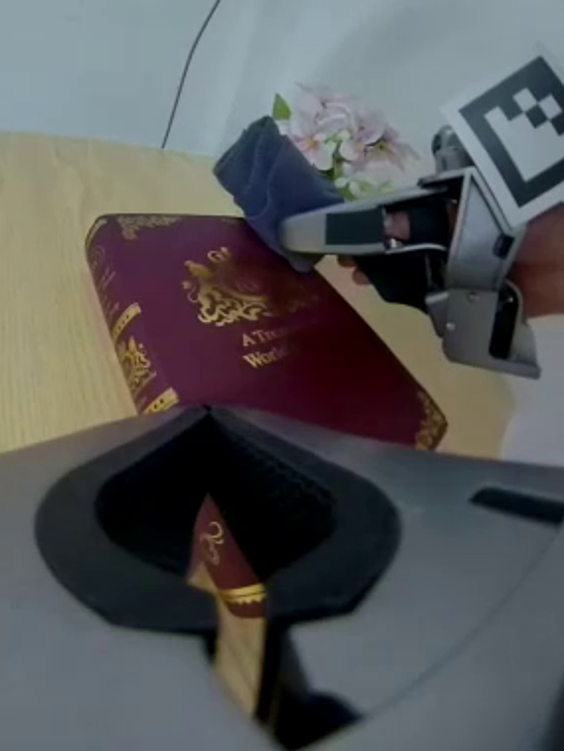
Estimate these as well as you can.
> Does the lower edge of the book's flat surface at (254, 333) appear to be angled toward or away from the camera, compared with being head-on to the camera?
Toward the camera.
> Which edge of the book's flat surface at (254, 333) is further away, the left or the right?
The right edge.
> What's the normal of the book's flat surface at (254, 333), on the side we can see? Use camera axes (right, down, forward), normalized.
[0.45, -0.51, -0.74]
